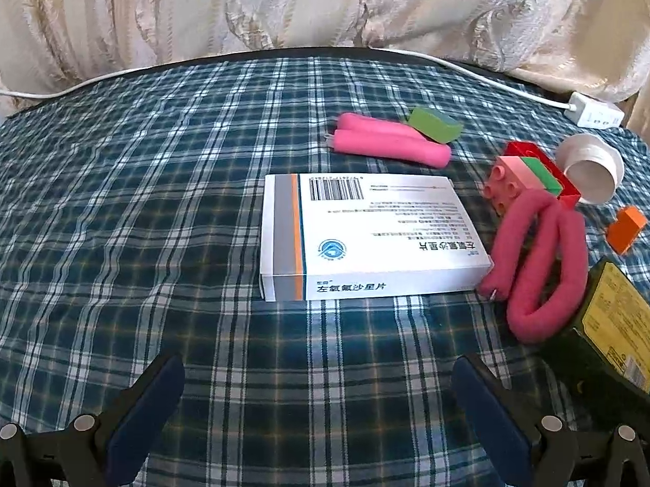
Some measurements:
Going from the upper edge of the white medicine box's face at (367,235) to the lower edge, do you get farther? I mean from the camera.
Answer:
nope
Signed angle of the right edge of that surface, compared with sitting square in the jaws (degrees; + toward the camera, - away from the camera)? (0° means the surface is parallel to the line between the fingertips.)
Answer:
-1
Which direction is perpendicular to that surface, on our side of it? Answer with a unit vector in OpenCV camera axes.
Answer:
[0.05, -0.63, -0.77]
